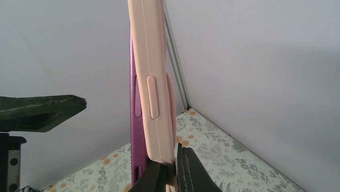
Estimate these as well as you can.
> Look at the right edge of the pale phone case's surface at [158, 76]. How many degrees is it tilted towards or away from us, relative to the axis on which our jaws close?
5° away from us.
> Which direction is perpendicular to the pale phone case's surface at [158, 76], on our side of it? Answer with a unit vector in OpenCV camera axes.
[0.05, 0.18, -0.98]
